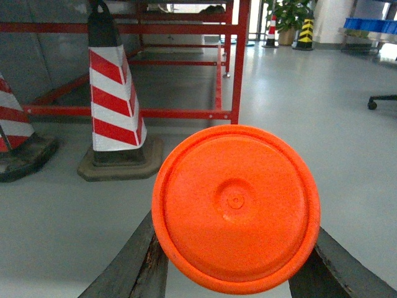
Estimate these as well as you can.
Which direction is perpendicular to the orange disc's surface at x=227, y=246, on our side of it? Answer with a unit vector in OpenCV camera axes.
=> [-0.07, -0.19, -0.98]
